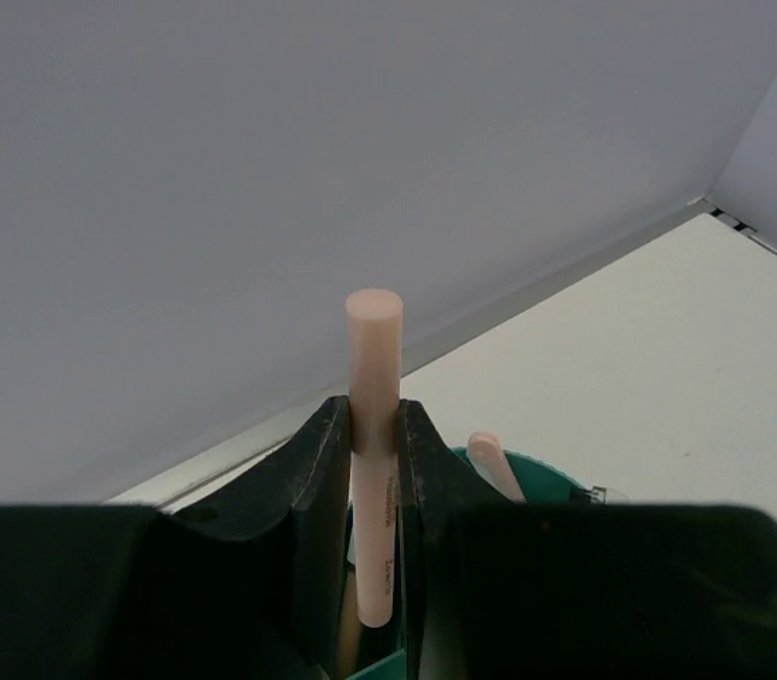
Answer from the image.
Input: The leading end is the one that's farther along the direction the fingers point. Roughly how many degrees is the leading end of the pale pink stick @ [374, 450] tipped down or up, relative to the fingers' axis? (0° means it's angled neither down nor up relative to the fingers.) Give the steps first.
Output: Ends: upper [376, 289]; lower [373, 626]
Axis, lower to upper (right, down, forward): (0.02, -0.90, -0.43)
Fingers: (0.01, -0.76, 0.65)
Result: 66° up.
